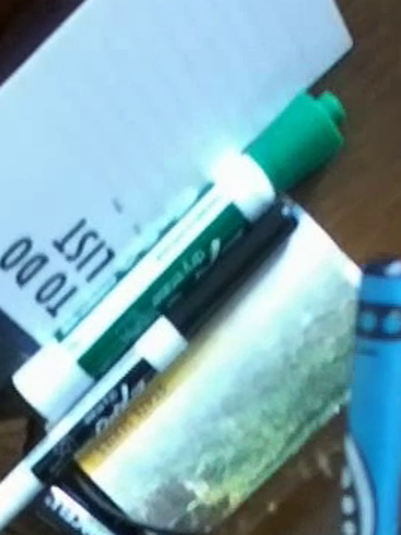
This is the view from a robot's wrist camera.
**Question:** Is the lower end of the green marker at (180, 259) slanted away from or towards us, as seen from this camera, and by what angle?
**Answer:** Towards us by 2 deg.

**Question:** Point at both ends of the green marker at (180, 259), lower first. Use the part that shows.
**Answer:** (34, 408) and (337, 98)

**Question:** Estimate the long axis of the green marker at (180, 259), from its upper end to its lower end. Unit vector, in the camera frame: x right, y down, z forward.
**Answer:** x=-0.71, y=0.70, z=-0.04

